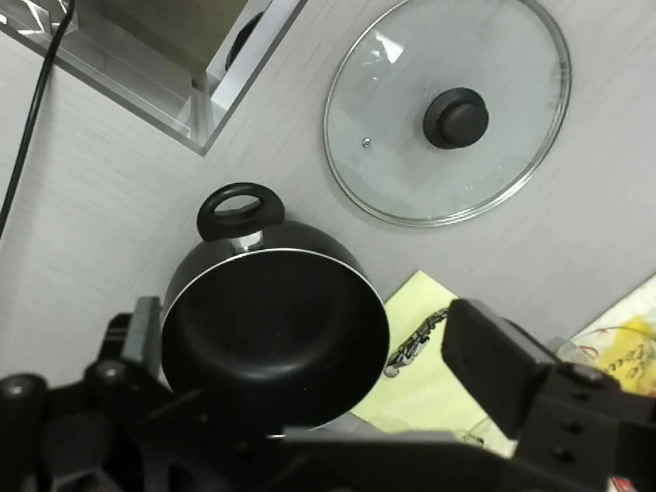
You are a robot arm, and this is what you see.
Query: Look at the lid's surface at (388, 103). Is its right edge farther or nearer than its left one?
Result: Farther
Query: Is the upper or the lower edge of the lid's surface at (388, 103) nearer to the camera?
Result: The upper edge
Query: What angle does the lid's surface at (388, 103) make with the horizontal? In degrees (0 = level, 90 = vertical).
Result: 1°
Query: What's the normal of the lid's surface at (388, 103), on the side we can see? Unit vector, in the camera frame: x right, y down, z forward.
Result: (0.21, 0.43, -0.87)
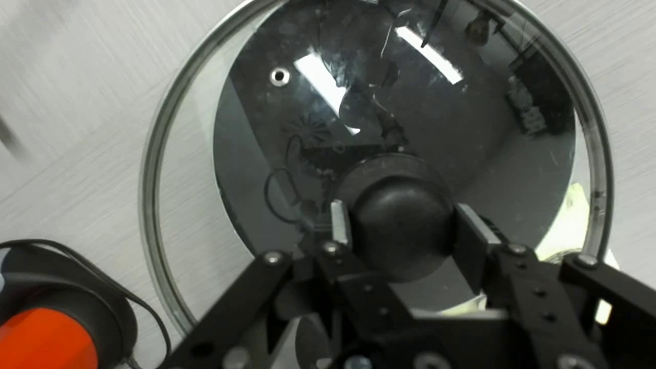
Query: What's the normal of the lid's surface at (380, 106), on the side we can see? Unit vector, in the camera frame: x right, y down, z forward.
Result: (0.02, 0.11, -0.99)
